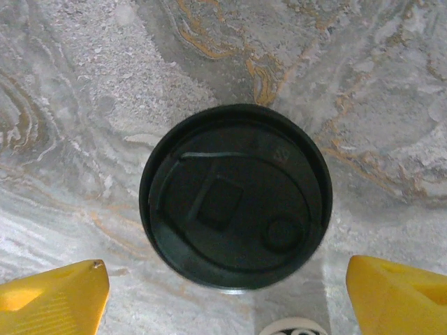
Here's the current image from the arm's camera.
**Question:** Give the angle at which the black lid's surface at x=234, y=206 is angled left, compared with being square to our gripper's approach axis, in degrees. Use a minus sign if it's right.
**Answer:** -2

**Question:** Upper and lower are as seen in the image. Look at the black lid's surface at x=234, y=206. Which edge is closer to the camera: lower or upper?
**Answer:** upper

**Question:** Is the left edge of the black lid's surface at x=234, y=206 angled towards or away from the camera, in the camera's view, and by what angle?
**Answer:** 4 degrees towards

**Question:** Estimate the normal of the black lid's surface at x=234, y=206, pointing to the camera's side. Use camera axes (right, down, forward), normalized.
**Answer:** [0.03, 0.14, -0.99]

